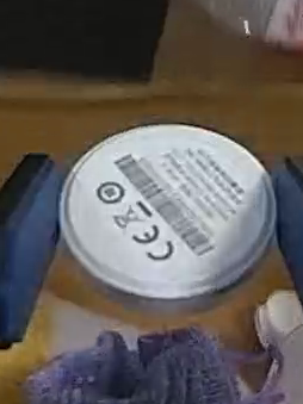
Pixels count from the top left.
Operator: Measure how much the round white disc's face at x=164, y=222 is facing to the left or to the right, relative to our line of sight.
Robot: Left by 6 degrees.
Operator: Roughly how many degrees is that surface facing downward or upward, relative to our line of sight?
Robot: Up by 29 degrees.
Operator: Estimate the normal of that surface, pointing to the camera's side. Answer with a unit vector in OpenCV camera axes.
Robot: [-0.11, -0.51, -0.86]
